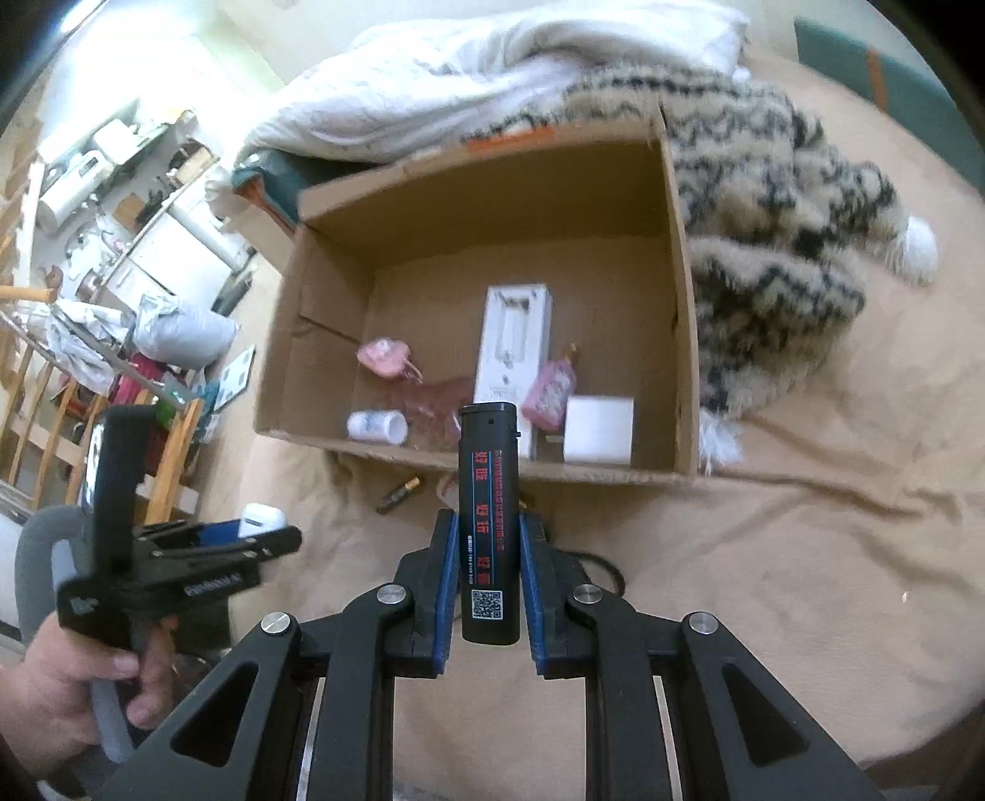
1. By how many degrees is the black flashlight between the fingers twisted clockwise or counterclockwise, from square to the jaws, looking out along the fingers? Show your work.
Ends: upper (490, 402); lower (488, 645)
Axis, lower to upper (right, down, forward): x=0.01, y=-0.95, z=0.30
Fingers: x=-0.01, y=-0.19, z=0.98
Result: 0 deg
